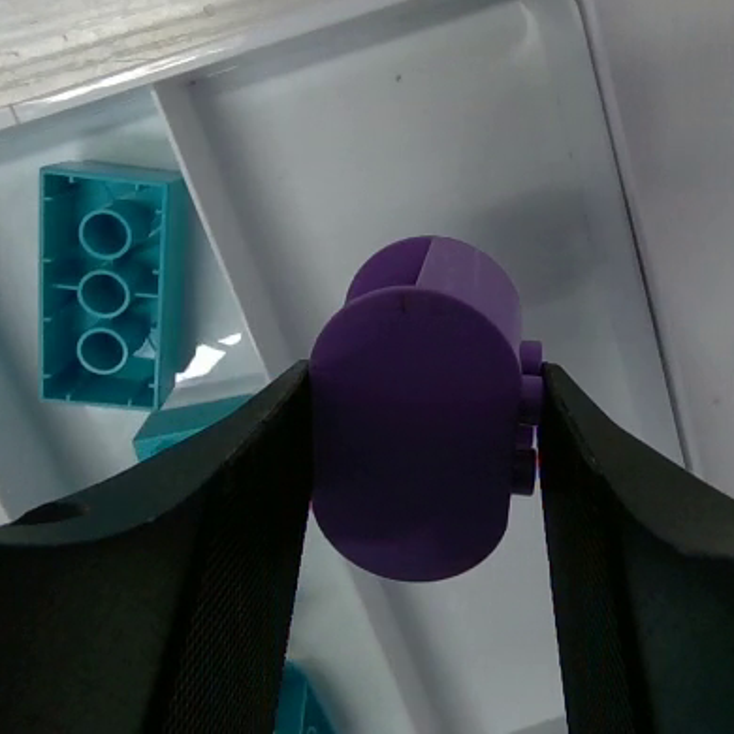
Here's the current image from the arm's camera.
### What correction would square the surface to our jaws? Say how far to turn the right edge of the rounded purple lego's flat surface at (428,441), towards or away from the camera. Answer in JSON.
{"turn": "away", "degrees": 3}

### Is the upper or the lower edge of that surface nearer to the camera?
The upper edge.

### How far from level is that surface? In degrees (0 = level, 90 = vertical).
11 deg.

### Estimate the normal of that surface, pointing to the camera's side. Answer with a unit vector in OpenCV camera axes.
(-0.18, 0.42, -0.89)

